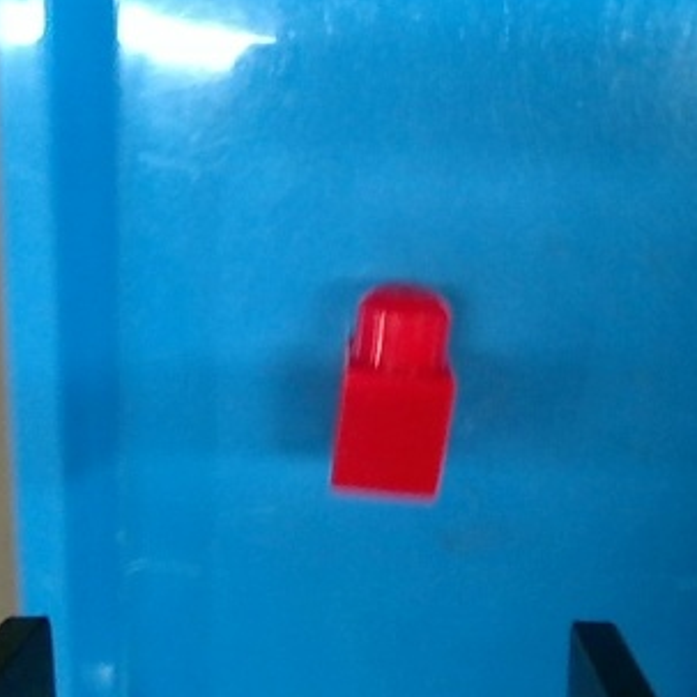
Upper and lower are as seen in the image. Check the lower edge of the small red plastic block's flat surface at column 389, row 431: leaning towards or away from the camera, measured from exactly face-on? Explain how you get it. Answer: Normal (right, down, forward): [0.01, 0.28, -0.96]
Result: away
